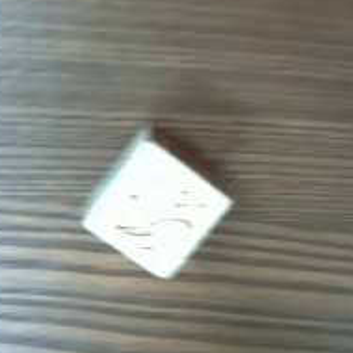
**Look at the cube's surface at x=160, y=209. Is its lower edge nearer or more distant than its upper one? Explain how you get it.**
Normal (right, down, forward): (0.05, 0.24, -0.97)
Result: more distant

